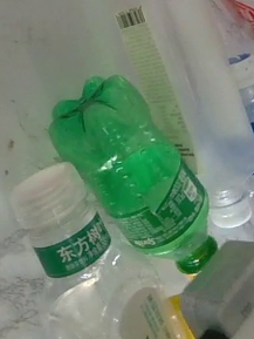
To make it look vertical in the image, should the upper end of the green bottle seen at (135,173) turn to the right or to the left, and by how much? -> turn it right by 34 deg
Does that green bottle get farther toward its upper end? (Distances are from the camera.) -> no
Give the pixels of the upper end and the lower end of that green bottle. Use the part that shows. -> (78,86) and (200,269)
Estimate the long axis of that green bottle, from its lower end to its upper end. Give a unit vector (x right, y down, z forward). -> (-0.53, -0.78, -0.33)
